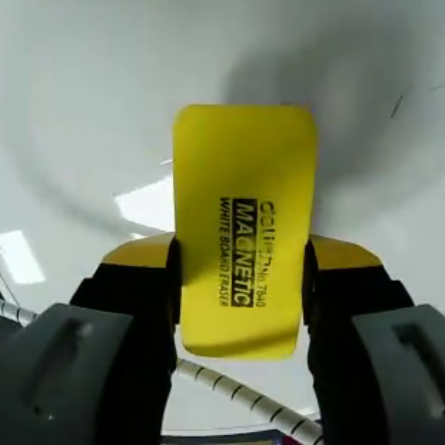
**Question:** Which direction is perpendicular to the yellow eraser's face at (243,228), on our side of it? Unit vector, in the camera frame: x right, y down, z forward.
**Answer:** x=-0.10, y=0.33, z=-0.94

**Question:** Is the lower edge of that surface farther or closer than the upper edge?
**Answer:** farther

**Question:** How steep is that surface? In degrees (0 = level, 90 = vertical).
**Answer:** 4 degrees

